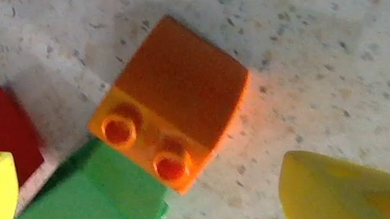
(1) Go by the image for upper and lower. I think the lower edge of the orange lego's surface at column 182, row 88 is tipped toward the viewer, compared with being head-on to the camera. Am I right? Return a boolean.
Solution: True
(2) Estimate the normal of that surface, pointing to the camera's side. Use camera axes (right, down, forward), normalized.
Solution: (0.36, -0.45, -0.82)
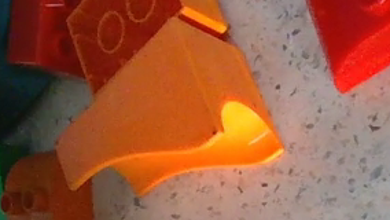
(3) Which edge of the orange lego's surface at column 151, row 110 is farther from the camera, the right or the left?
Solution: Left.
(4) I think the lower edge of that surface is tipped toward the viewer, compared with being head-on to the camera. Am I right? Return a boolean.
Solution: True
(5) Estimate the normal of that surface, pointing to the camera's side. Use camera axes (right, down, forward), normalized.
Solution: (-0.66, -0.17, -0.73)
